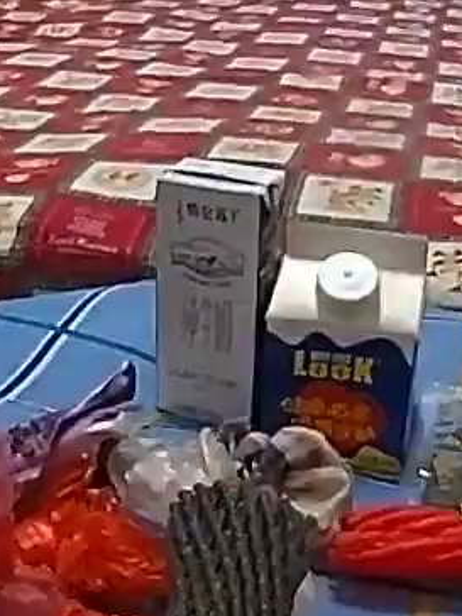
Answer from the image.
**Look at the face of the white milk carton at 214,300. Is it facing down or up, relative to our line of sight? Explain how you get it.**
Normal (right, down, forward): x=-0.35, y=0.37, z=-0.86
Result: down

